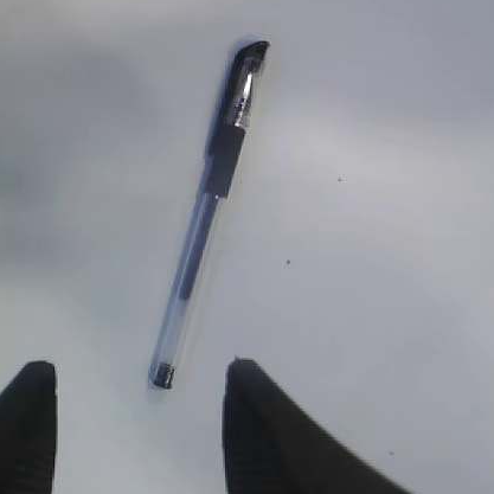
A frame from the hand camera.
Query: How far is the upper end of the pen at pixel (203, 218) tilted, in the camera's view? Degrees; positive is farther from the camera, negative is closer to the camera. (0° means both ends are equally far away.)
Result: 6
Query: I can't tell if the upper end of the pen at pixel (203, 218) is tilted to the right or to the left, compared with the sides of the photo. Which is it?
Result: Right
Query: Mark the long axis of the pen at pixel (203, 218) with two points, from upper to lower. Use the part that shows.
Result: (255, 39) and (155, 385)
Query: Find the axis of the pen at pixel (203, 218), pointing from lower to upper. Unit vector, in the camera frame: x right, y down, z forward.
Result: [0.27, -0.96, 0.07]
